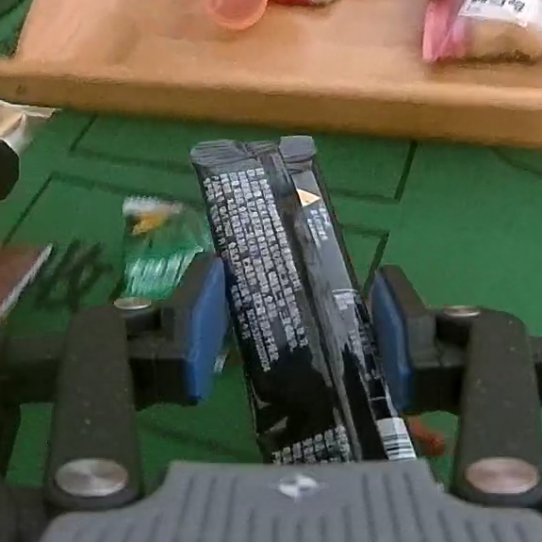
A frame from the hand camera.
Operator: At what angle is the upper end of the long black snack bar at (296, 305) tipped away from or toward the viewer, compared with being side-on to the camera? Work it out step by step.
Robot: Ends: upper (252, 128); lower (342, 481)
Axis, lower to upper (right, down, forward): [-0.19, -0.82, 0.53]
Result: 31 degrees away from the viewer
